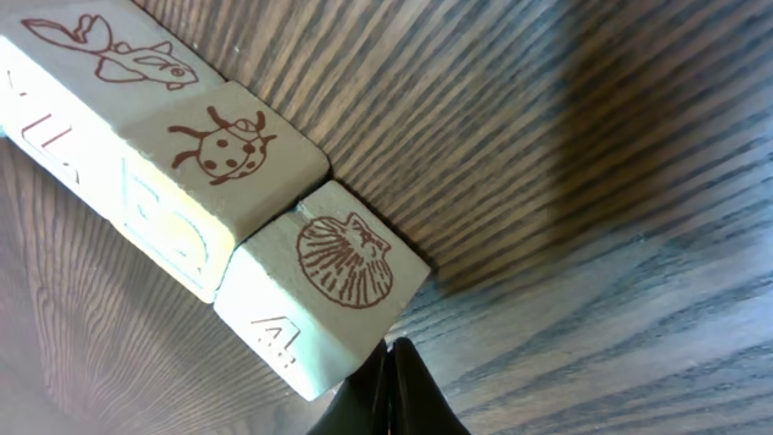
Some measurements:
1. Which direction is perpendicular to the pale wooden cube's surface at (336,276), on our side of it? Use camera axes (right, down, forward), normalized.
[0.43, -0.49, -0.76]
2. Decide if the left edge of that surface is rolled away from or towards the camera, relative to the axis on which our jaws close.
Towards.
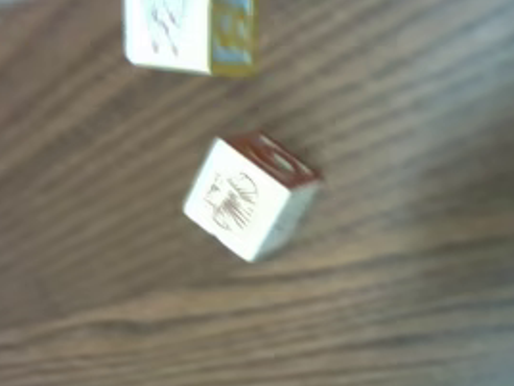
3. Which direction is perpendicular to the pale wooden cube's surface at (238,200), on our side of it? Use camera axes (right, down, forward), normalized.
[-0.48, 0.14, -0.87]
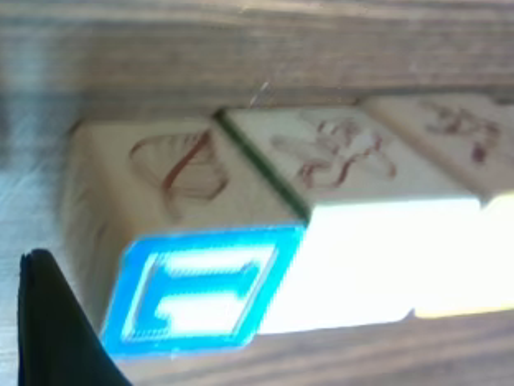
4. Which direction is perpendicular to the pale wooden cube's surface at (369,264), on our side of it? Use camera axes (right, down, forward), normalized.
[0.48, 0.61, -0.63]
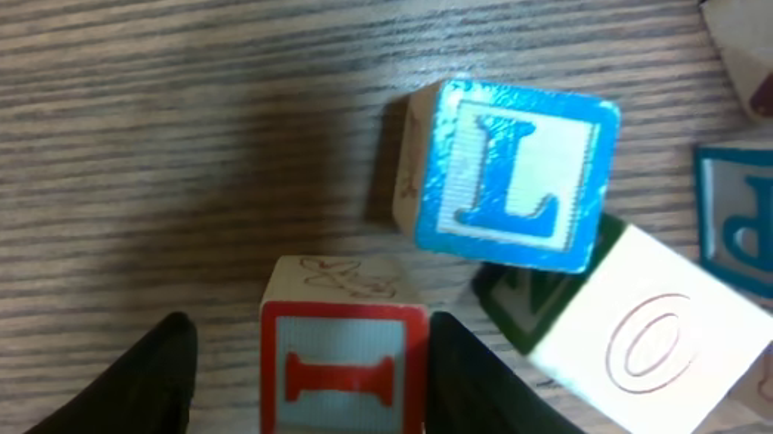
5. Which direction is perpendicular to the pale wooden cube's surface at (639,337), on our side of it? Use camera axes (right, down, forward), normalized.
[0.11, 0.18, -0.98]
